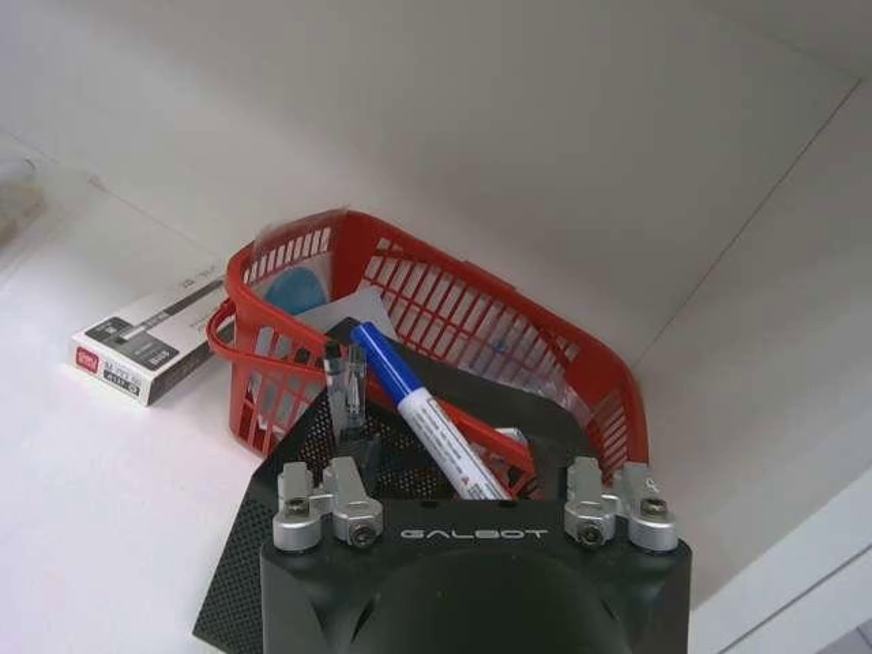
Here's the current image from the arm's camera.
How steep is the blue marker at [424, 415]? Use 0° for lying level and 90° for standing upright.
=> 8 deg
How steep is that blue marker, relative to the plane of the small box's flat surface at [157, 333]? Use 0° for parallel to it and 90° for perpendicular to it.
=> 8 deg
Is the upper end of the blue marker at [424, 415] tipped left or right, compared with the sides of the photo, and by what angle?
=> left by 37 deg
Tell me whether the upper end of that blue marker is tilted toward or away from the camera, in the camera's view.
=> away
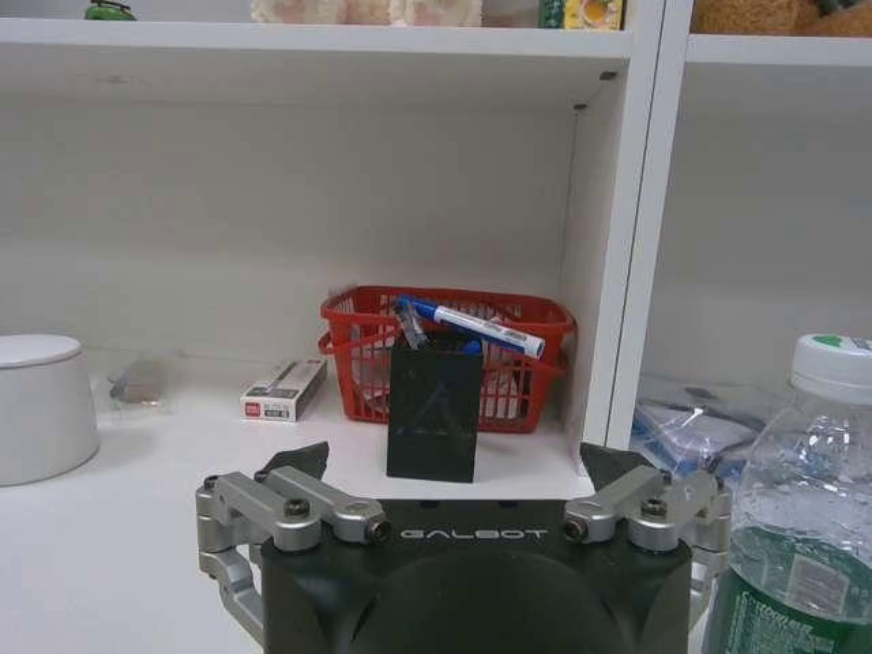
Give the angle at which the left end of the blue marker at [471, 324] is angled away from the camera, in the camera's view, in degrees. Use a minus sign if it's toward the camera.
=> 23
